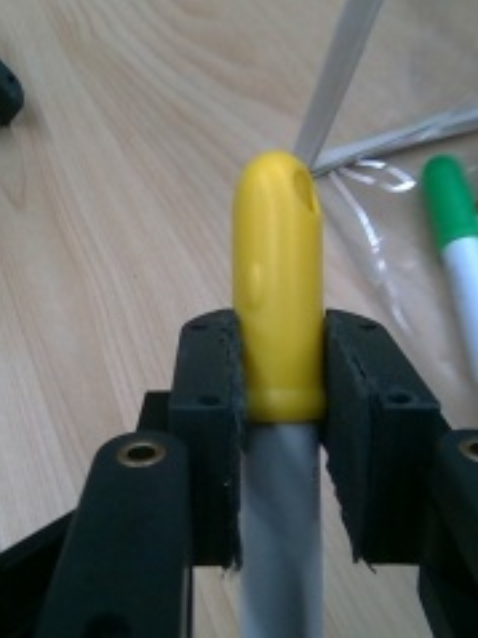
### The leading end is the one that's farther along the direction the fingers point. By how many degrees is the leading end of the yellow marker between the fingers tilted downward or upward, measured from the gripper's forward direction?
Up by 63 degrees

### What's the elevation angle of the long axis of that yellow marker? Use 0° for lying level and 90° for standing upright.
26 degrees

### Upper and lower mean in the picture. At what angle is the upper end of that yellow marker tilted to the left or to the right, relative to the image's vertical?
Left by 2 degrees

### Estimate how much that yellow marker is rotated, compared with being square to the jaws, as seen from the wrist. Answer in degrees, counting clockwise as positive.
-2

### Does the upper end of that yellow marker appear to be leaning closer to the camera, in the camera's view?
No

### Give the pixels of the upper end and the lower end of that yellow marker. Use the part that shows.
(274, 152) and (285, 422)

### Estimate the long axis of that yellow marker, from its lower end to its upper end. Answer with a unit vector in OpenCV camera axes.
(-0.03, -0.99, 0.15)

